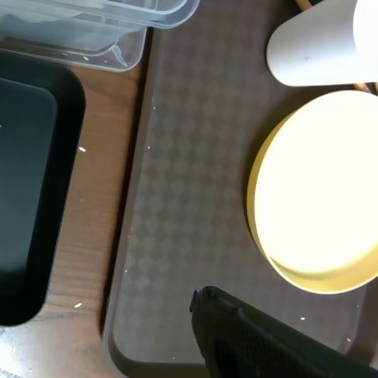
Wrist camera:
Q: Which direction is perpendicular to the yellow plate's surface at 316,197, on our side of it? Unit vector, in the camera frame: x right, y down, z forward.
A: [0.56, 0.12, -0.82]
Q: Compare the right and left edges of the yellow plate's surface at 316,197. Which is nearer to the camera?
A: Left
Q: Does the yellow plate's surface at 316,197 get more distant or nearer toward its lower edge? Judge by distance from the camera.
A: More distant
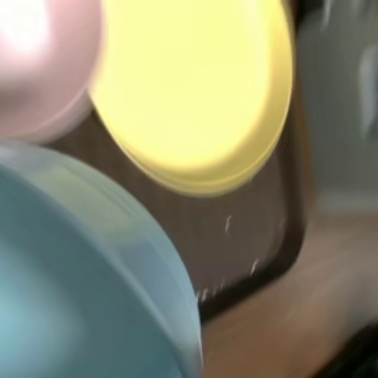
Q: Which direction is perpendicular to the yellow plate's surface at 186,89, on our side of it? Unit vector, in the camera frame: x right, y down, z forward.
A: [0.61, 0.03, -0.79]
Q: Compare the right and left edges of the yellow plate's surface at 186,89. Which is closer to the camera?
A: Left
